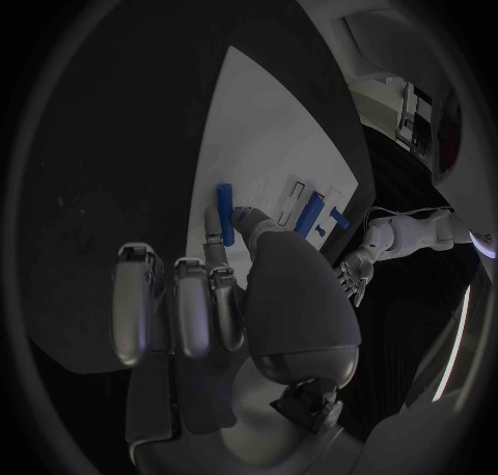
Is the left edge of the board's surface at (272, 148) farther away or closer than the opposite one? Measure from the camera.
Closer.
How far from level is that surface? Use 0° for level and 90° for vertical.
1°.
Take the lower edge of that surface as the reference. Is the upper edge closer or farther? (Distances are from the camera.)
Closer.
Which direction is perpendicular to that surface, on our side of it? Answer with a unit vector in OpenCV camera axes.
x=0.49, y=0.62, z=-0.61
